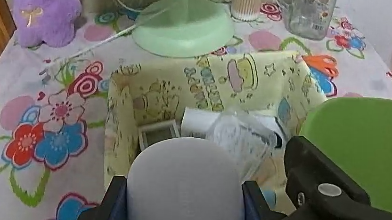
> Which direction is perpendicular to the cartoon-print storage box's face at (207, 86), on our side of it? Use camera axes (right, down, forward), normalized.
x=0.16, y=0.66, z=-0.73
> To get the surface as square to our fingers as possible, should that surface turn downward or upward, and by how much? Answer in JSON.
{"turn": "up", "degrees": 27}
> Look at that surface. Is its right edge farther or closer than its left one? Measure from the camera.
Farther.
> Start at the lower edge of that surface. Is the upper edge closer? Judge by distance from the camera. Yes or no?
Yes.
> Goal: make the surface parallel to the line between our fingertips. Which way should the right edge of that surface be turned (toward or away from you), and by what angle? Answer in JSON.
{"turn": "toward", "degrees": 7}
